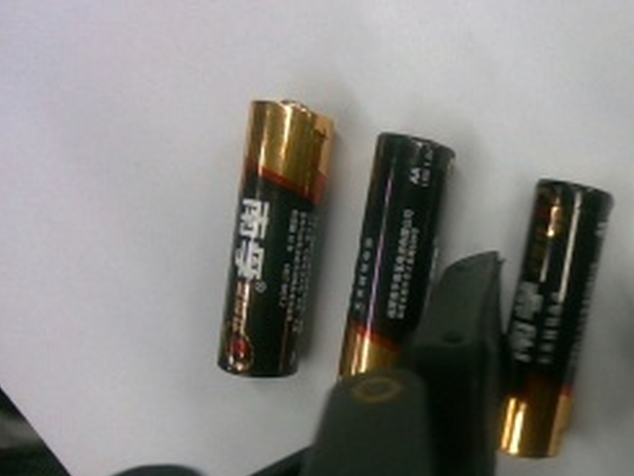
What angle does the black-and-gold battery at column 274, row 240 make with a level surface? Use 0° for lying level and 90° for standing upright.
1 deg
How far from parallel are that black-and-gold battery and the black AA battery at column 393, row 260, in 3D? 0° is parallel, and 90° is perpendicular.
3 deg
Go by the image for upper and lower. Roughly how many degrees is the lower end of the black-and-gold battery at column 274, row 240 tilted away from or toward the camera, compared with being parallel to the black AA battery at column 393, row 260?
3 deg toward the camera
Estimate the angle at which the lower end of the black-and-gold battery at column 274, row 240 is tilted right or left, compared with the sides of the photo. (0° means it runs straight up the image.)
10 deg left
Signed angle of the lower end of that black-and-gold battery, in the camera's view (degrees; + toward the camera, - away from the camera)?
-3
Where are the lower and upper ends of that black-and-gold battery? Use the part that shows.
column 251, row 375 and column 299, row 103
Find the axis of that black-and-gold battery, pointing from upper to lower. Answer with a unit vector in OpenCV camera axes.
[-0.19, 0.98, 0.04]
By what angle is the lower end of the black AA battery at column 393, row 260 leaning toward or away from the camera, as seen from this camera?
6 deg away from the camera
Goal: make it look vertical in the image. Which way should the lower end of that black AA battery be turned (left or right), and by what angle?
Turn it 12 deg right
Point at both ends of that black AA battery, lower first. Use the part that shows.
column 367, row 381 and column 420, row 138
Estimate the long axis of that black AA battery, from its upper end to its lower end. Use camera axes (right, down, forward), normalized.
[-0.20, 0.97, 0.10]
